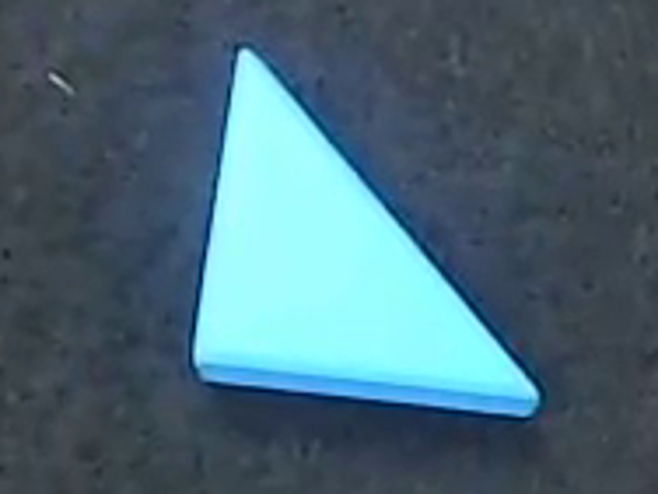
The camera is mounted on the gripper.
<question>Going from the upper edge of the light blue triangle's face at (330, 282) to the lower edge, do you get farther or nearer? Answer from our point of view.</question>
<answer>Nearer.</answer>
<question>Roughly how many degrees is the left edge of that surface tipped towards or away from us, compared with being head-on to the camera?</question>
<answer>2° away from us.</answer>
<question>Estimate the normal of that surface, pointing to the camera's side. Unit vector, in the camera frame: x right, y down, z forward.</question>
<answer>[-0.04, -0.31, -0.95]</answer>
